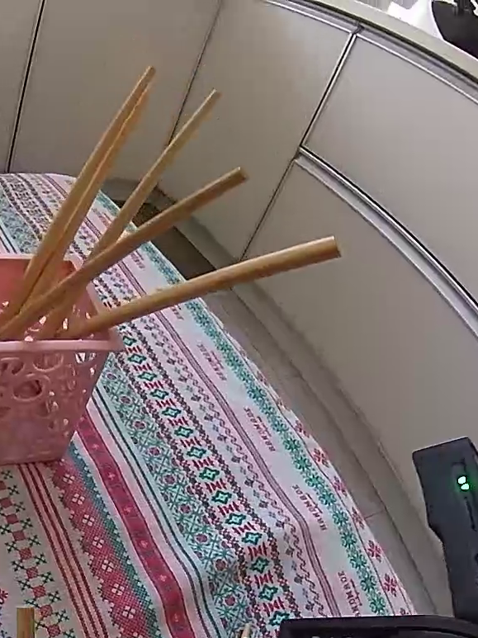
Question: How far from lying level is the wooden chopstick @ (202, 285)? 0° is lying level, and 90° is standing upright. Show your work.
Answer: Ends: left (67, 335); right (338, 246)
Axis, right to left (right, down, forward): x=-0.90, y=0.27, z=0.35
Up: x=0.48, y=-0.73, z=-0.48
Result: 53 deg.

